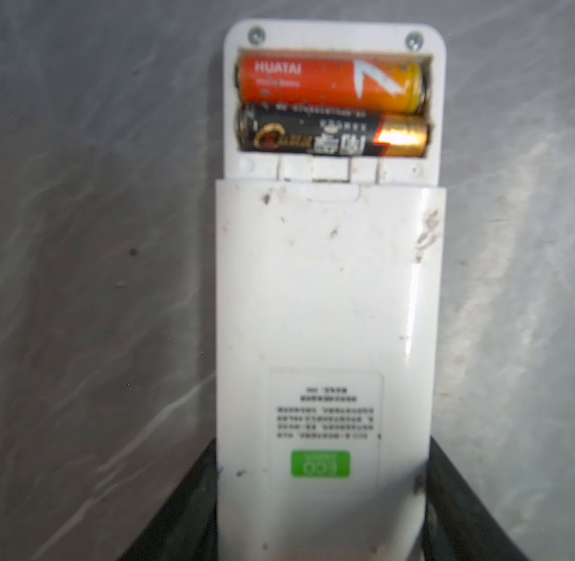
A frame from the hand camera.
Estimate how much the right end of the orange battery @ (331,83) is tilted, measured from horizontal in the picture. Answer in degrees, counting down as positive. 4
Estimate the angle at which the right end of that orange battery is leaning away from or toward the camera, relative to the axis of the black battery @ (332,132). away by 1°
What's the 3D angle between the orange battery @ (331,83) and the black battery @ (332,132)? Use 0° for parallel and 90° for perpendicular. 1°
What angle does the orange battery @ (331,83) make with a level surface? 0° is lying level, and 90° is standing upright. 4°
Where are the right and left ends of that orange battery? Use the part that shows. (427,89) and (235,76)
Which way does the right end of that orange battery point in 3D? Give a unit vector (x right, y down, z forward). (1.00, 0.05, -0.08)
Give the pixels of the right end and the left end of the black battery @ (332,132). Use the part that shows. (428,138) and (236,125)
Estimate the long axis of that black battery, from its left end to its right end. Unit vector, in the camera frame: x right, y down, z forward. (0.99, 0.06, -0.09)
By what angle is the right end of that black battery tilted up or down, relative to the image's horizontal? down by 4°
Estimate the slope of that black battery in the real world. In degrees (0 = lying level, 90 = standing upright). 3°
